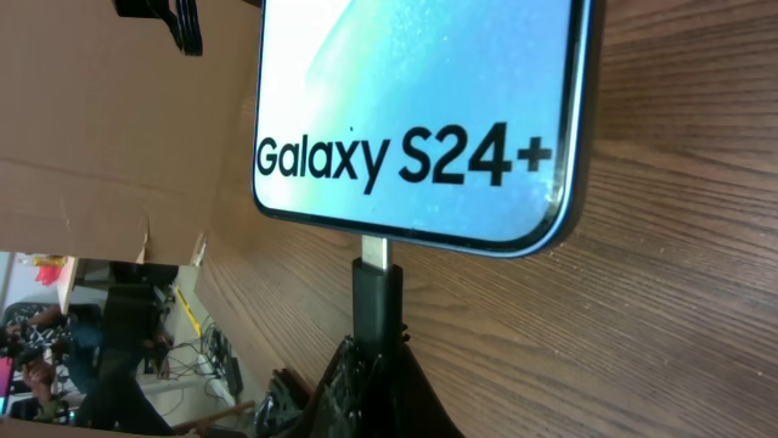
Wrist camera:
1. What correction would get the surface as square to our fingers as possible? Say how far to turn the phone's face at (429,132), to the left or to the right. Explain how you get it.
Normal (right, down, forward): (-0.62, -0.03, -0.79)
Fingers: (0.00, -0.42, 0.91)
Result: turn it to the right by 42°
